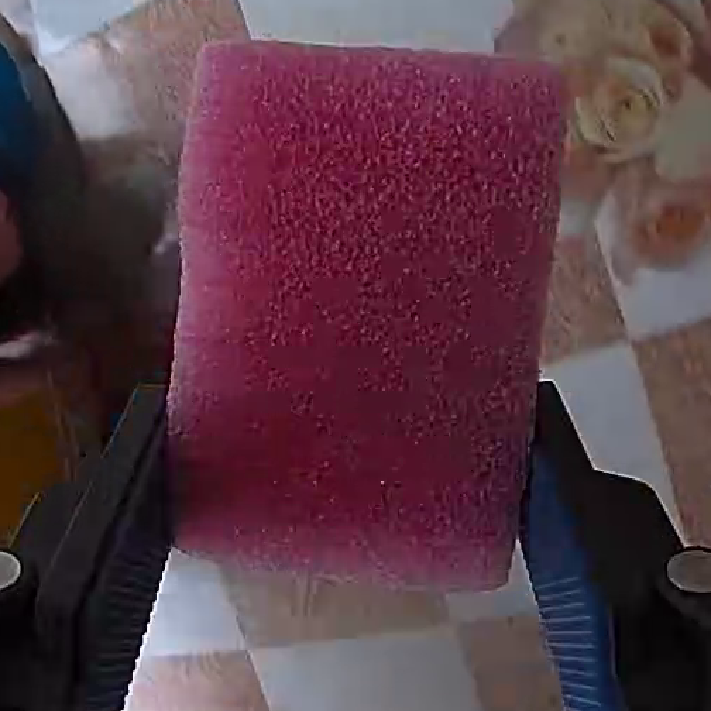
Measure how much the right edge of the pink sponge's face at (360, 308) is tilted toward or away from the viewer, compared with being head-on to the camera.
Toward by 5°
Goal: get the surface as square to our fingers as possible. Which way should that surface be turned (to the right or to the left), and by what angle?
Turn it right by 6°
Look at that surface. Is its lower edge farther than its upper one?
Yes
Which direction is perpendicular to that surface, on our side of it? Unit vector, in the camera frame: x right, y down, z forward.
x=-0.09, y=0.21, z=-0.97
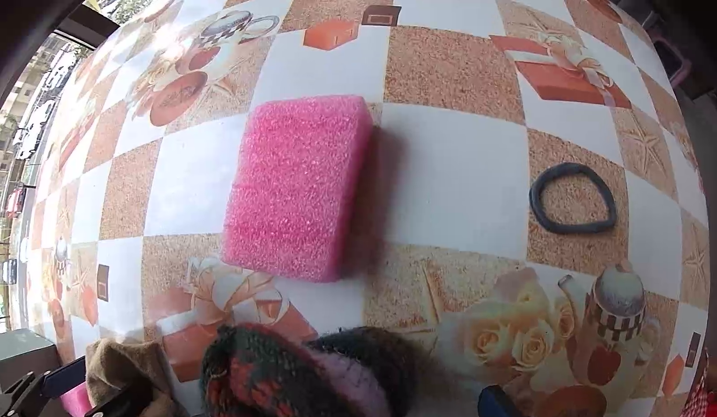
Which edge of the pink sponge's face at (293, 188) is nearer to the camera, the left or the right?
Right
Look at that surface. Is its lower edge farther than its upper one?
No
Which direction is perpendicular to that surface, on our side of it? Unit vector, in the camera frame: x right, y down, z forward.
x=-0.20, y=-0.18, z=-0.96
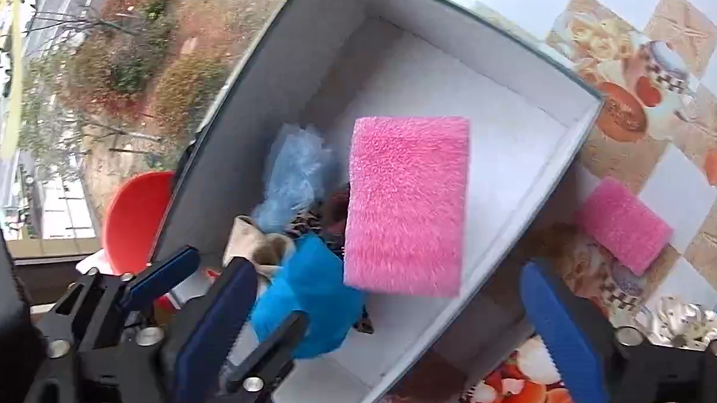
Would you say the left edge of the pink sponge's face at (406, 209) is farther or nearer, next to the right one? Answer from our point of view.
Farther
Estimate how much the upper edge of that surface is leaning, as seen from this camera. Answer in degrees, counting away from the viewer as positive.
0
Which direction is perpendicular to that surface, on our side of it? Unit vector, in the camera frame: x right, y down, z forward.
x=-0.28, y=-0.03, z=-0.96
